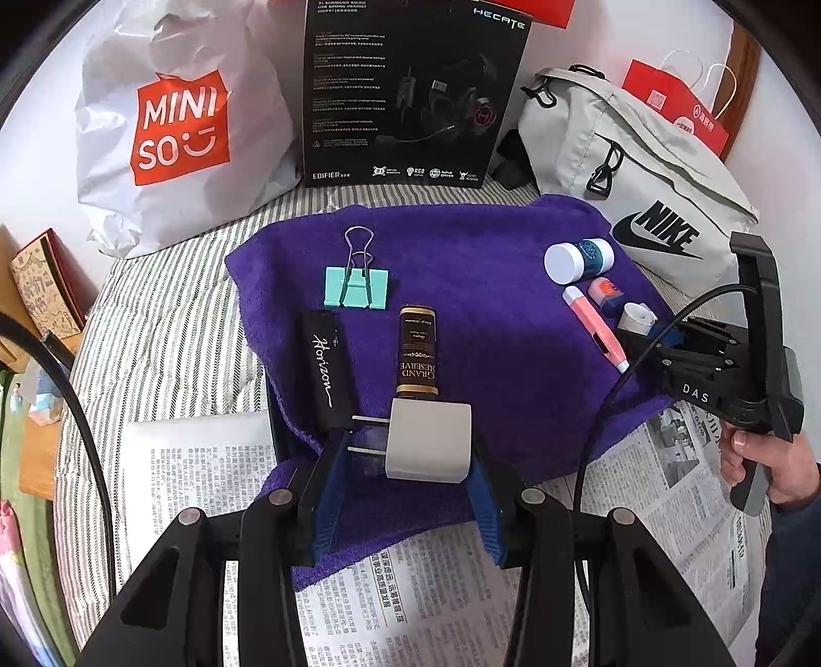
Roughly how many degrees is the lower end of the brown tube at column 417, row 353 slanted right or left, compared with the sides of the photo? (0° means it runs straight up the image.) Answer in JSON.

{"direction": "right", "degrees": 1}

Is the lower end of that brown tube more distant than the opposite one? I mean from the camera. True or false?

False.

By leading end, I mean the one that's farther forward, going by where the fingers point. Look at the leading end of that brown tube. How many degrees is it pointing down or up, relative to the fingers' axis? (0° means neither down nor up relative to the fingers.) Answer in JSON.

{"direction": "up", "degrees": 42}

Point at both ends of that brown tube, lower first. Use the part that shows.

column 418, row 400 and column 415, row 305

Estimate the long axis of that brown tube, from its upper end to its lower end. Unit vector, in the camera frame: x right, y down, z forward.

x=0.01, y=0.80, z=-0.59

